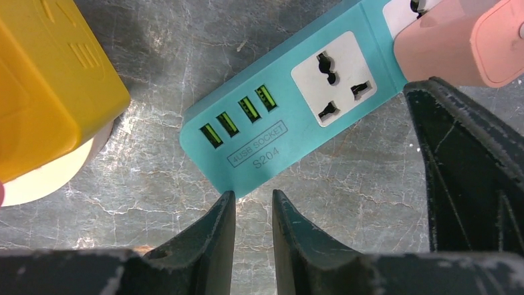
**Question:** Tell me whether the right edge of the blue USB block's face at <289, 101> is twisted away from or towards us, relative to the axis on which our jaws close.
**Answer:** Away

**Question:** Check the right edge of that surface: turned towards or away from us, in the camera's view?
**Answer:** Away

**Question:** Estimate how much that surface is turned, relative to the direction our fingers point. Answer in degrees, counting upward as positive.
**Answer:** 29

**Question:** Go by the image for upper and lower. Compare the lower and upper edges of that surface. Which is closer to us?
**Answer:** Upper

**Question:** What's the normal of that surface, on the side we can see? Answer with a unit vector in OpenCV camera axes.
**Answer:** (0.18, 0.32, -0.93)

